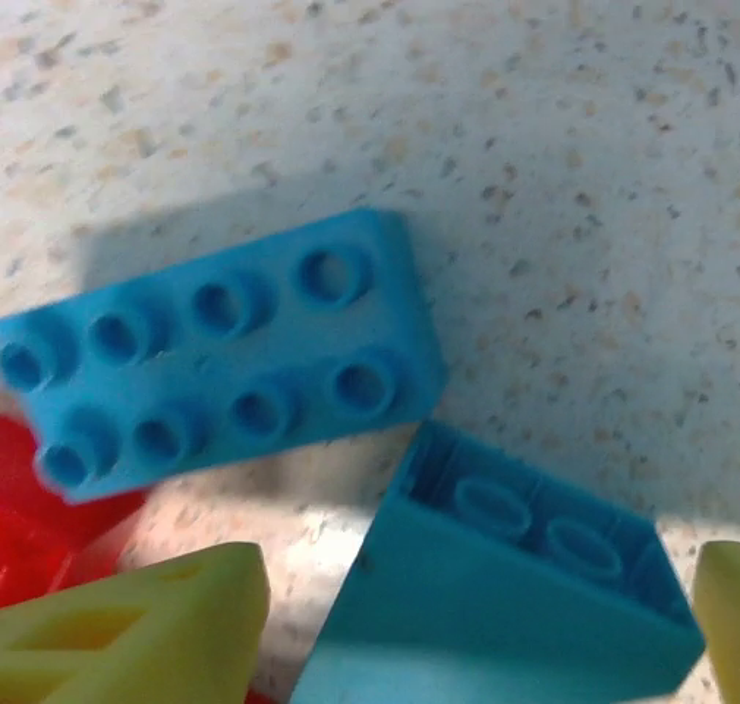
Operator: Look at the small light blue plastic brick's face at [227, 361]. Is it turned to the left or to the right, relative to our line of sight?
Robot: To the left
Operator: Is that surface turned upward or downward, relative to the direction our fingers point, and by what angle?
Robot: 14 deg upward
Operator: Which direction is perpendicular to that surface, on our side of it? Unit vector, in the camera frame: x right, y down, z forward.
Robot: x=-0.26, y=0.20, z=-0.95
